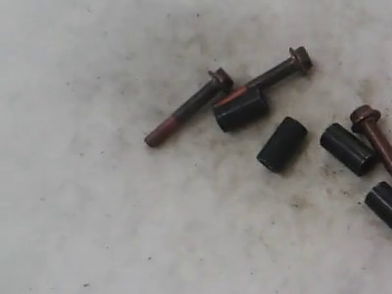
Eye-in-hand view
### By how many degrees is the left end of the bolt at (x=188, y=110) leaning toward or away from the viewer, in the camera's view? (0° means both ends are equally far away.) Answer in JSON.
{"direction": "away", "degrees": 9}

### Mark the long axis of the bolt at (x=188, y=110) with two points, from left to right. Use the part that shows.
(x=148, y=145) and (x=228, y=74)

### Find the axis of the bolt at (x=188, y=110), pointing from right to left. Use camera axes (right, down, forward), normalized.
x=-0.73, y=0.65, z=0.20

